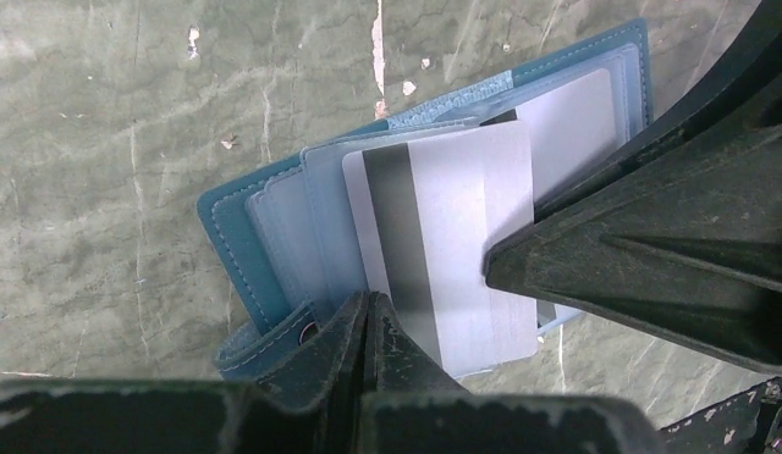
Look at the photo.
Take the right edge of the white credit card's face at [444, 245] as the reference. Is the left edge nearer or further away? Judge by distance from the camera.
nearer
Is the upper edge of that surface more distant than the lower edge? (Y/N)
N
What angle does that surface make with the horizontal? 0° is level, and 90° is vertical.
18 degrees
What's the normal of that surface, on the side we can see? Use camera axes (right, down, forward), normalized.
x=0.11, y=0.39, z=-0.91
